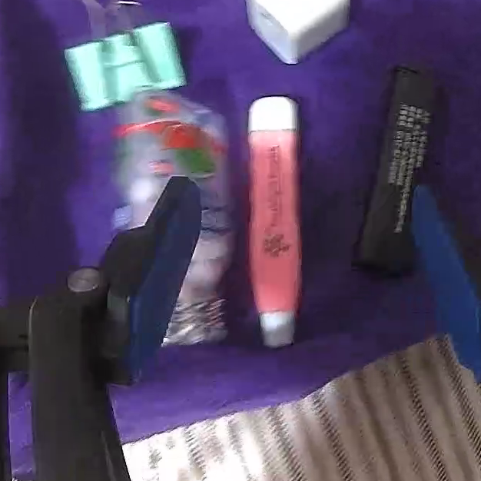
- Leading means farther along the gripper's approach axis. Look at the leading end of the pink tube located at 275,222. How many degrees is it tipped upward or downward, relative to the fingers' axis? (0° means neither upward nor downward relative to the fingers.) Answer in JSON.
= {"direction": "up", "degrees": 45}
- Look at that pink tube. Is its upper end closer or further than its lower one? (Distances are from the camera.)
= further
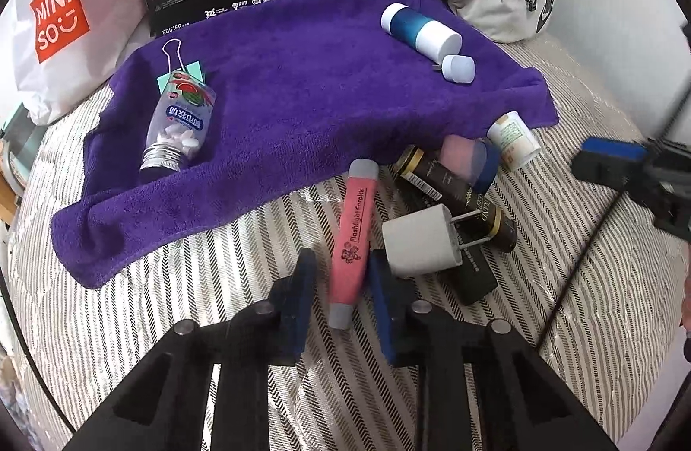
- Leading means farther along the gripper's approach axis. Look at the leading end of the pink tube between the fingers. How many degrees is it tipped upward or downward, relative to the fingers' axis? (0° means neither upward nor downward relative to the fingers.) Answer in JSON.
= {"direction": "up", "degrees": 50}
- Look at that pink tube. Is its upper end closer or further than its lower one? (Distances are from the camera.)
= further
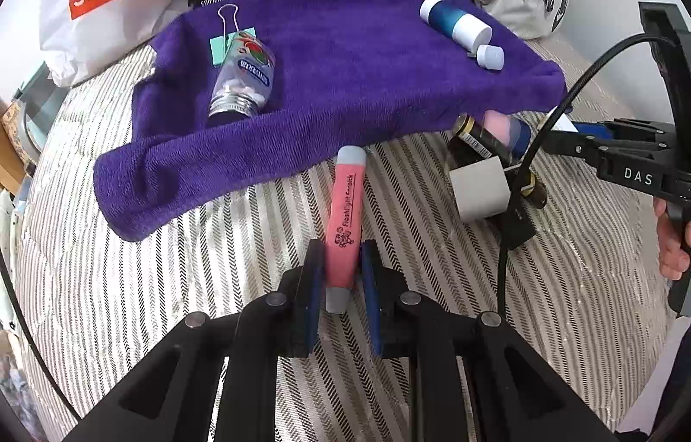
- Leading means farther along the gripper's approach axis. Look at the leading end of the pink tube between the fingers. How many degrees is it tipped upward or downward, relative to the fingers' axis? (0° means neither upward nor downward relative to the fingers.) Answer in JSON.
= {"direction": "up", "degrees": 44}
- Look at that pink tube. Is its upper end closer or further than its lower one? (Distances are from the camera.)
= further
